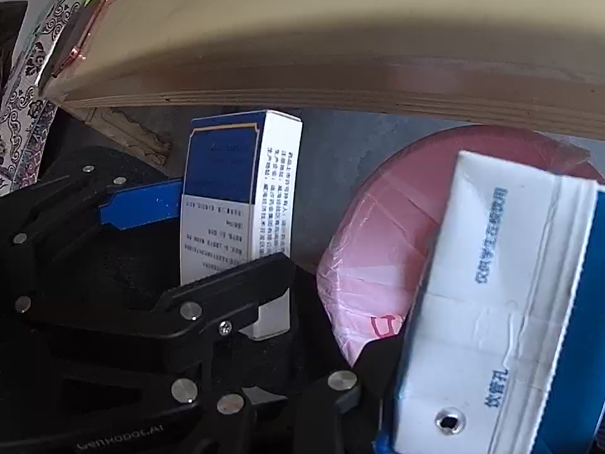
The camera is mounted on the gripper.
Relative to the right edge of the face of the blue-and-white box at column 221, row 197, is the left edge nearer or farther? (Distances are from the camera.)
Farther.
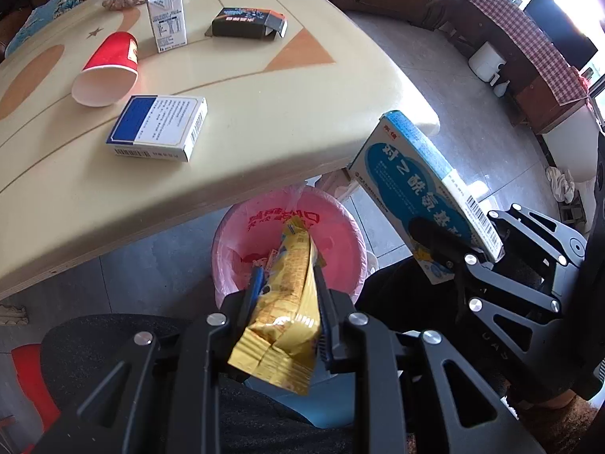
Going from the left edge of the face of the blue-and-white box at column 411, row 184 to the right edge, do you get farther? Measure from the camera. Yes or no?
No.
